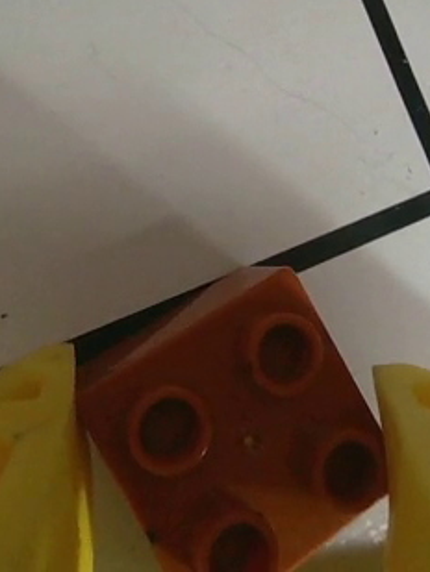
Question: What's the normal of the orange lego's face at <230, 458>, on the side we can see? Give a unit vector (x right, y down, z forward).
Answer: x=0.19, y=0.06, z=-0.98

